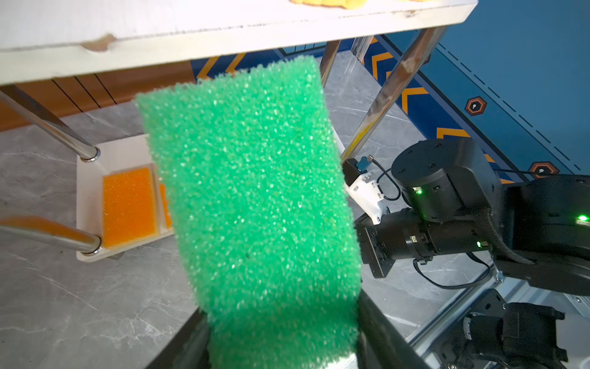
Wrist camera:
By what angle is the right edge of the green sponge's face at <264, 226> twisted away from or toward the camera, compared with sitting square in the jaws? 8 deg away
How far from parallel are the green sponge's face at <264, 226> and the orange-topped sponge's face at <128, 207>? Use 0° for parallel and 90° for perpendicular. 25 deg
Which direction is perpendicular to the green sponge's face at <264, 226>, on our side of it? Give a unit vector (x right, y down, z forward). [0.19, -0.01, -0.98]
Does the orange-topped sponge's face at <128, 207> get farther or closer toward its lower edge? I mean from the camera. closer
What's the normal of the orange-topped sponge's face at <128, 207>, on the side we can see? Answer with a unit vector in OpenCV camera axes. [0.19, -0.43, -0.88]
